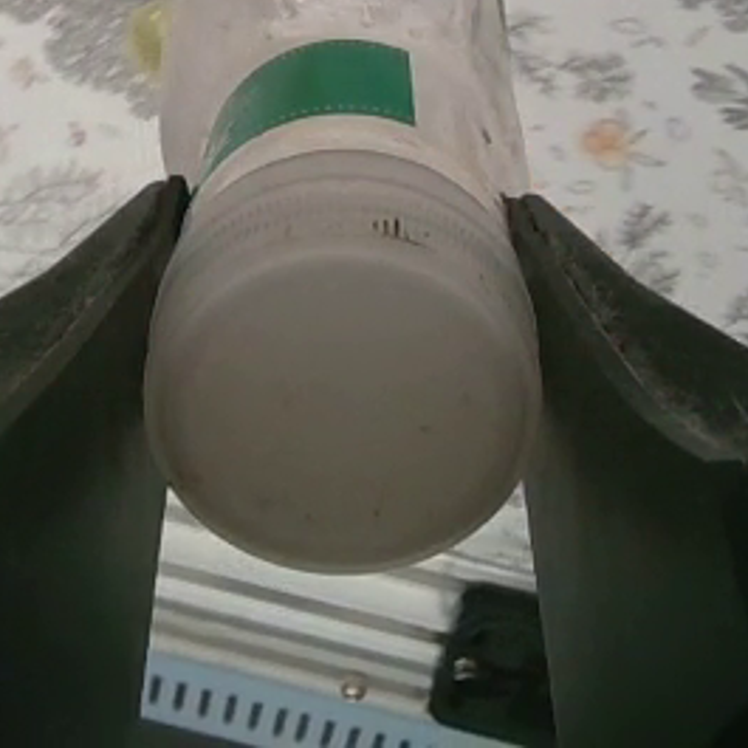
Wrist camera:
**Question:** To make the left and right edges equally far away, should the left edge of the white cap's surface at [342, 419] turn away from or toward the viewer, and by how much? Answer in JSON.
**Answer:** {"turn": "toward", "degrees": 2}

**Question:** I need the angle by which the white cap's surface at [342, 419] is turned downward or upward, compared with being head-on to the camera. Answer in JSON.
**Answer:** {"direction": "down", "degrees": 31}

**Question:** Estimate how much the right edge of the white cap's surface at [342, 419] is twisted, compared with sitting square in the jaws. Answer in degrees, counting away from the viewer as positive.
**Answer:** 0

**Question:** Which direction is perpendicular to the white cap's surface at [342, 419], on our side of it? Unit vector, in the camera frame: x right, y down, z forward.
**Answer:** [0.00, 0.48, -0.88]

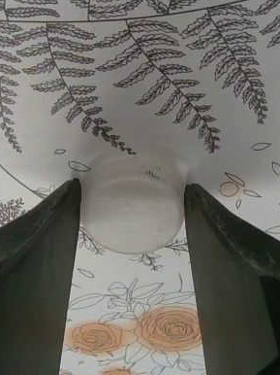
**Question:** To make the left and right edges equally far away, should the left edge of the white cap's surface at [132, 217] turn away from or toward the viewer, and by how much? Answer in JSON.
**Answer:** {"turn": "toward", "degrees": 3}

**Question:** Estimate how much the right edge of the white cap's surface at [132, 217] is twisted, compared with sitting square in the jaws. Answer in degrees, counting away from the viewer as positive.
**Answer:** -2

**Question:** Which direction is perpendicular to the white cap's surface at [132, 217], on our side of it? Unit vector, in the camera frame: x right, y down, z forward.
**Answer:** [-0.02, 0.54, -0.84]

